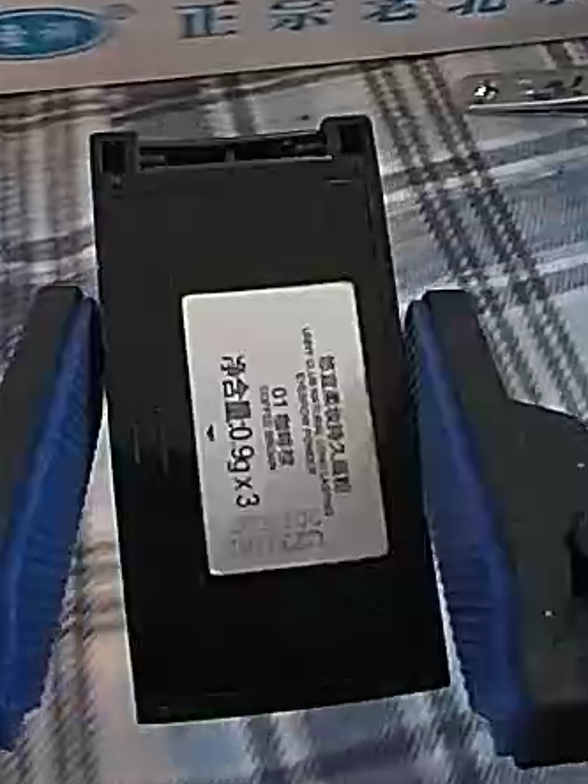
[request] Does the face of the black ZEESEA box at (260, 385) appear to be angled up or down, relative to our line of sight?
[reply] Up
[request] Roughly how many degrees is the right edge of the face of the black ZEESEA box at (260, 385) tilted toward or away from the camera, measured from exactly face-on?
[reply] 5 deg away from the camera
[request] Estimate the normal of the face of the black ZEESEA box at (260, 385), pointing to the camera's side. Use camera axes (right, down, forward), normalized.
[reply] [0.12, -0.18, -0.98]
